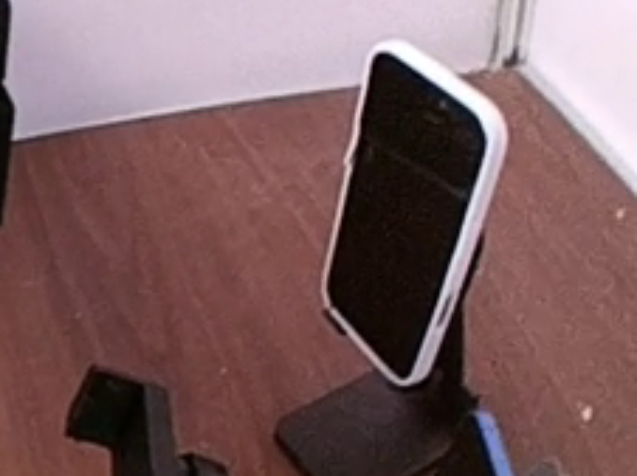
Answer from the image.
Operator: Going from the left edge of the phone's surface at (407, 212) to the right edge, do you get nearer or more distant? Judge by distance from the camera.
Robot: nearer
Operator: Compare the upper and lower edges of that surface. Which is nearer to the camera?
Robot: upper
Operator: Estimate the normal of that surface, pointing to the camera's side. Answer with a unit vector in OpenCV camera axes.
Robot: [-0.76, 0.24, -0.60]
